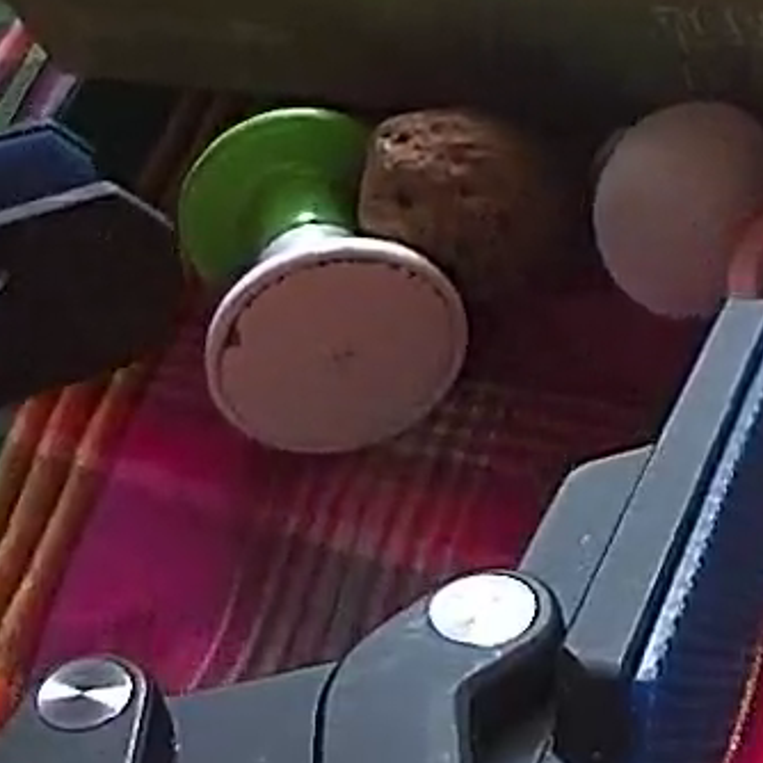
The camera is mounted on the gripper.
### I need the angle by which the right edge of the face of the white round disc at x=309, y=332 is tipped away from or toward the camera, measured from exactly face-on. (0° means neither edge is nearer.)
8° away

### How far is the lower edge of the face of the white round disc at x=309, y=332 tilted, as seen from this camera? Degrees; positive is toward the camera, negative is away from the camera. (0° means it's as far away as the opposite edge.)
-43

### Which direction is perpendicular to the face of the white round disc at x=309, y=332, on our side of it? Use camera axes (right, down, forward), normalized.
[0.16, 0.70, -0.70]

